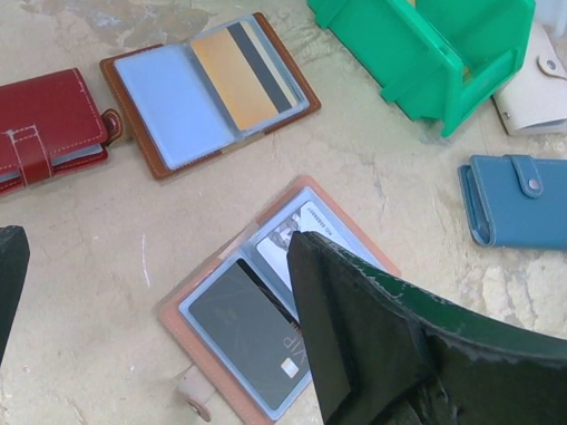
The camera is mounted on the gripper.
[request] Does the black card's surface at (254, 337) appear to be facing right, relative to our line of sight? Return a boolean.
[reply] true
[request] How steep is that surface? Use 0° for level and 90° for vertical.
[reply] 1 degree
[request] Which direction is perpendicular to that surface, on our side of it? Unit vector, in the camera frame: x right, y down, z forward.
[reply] x=0.41, y=-0.25, z=-0.88
